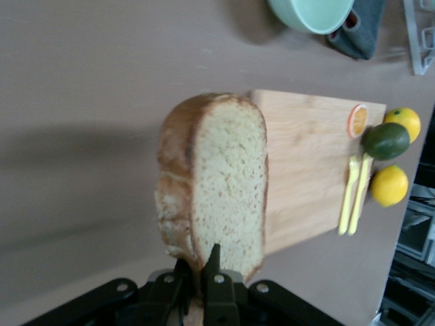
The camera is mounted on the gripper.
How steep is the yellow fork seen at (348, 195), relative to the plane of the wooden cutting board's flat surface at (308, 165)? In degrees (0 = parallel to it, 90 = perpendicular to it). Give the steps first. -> Ends: lower (340, 234); upper (356, 155)
Axis, upper to lower (right, down, forward): [-0.01, 0.94, 0.34]
Other normal: [0.55, 0.24, -0.80]
Result: 3°
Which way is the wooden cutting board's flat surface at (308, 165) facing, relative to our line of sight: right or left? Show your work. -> Normal (right, down, forward): [0.55, 0.24, -0.80]
Result: right
